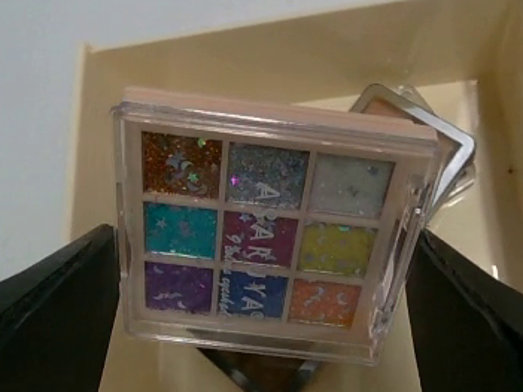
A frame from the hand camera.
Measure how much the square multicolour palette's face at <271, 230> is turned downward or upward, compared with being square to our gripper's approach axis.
19 degrees up
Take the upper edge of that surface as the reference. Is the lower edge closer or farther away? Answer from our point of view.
Farther away
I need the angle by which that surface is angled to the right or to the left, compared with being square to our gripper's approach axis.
2 degrees left
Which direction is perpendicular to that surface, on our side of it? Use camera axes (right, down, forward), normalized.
(-0.08, 0.56, -0.83)
